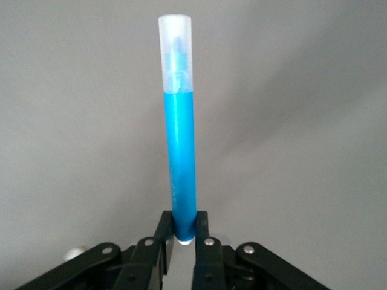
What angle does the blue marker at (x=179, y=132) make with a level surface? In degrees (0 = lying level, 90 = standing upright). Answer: 0°
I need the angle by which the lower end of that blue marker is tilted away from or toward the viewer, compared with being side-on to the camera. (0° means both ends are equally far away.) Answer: Away from the viewer by 22°
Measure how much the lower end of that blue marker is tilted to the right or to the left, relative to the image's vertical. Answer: To the right by 4°
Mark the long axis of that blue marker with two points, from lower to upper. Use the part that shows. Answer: (x=186, y=244) and (x=172, y=14)
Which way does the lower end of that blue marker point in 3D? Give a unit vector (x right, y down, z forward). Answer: [0.04, 0.93, 0.36]
